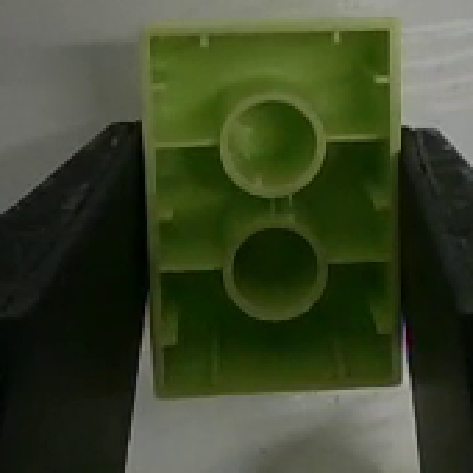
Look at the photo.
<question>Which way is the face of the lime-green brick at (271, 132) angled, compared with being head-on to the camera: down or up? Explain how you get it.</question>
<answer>Normal (right, down, forward): (-0.01, 0.30, -0.95)
Result: down</answer>
